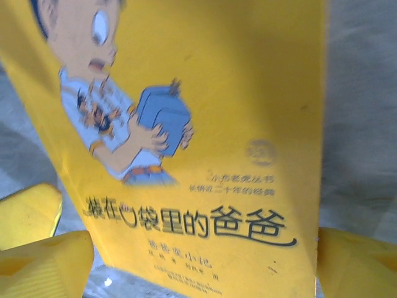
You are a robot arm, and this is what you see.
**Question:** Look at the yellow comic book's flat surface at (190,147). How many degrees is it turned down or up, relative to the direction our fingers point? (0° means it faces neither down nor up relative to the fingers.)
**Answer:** Down by 3 deg.

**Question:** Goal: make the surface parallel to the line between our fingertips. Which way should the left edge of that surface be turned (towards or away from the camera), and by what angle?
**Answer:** Turn it towards the camera by 26 deg.

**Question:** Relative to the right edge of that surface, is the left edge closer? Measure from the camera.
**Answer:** No.

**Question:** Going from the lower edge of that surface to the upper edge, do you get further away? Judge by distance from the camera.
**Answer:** No.

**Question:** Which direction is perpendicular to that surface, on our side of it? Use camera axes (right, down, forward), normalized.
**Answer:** (-0.44, 0.44, -0.79)

